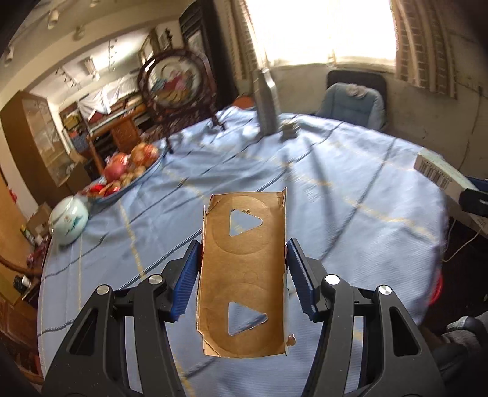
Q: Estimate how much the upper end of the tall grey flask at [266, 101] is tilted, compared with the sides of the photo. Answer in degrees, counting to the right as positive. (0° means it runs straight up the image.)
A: -9
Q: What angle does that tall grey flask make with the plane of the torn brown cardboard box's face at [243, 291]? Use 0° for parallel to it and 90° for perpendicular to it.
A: 64°
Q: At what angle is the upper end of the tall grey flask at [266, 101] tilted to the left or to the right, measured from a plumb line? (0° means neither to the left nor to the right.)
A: 3° right
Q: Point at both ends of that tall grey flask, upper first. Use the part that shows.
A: [260, 68] and [271, 134]
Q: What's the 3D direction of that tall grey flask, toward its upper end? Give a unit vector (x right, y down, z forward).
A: x=-0.17, y=-0.83, z=-0.52
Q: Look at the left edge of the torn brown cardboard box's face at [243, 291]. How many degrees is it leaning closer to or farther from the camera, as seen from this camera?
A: 4° farther
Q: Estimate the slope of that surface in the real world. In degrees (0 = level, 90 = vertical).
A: 21°
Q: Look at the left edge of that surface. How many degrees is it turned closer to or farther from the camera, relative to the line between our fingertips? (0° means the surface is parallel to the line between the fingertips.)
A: 4° farther
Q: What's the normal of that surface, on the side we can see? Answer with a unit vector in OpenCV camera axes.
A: x=-0.06, y=-0.53, z=-0.84
